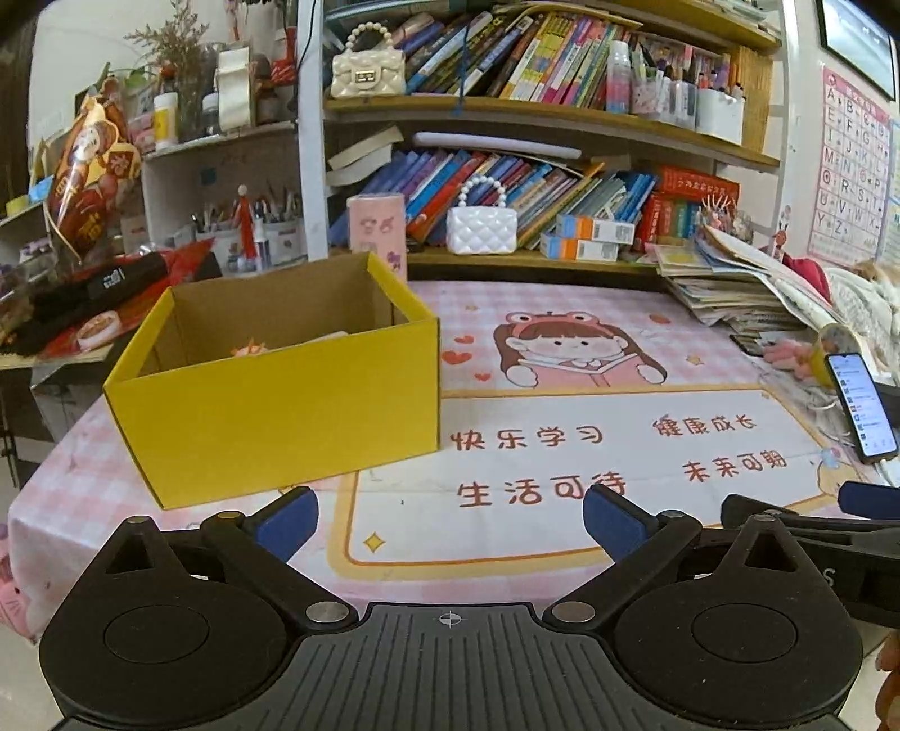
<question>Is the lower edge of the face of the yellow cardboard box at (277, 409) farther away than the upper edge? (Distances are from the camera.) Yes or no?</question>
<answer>Yes.</answer>
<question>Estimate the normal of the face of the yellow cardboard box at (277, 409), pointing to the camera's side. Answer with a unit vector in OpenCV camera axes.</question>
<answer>[0.38, 0.47, -0.80]</answer>
